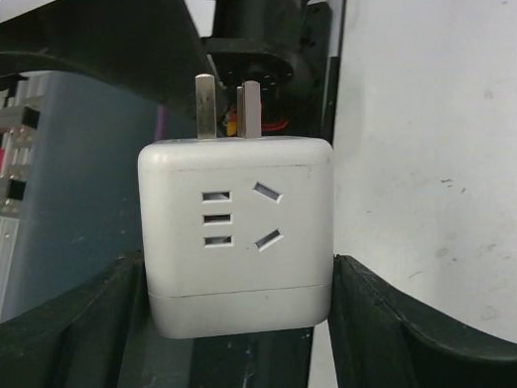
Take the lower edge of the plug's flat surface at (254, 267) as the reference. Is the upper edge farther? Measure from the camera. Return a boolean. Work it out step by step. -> Normal (right, down, forward): [0.16, 0.13, -0.98]
Result: False
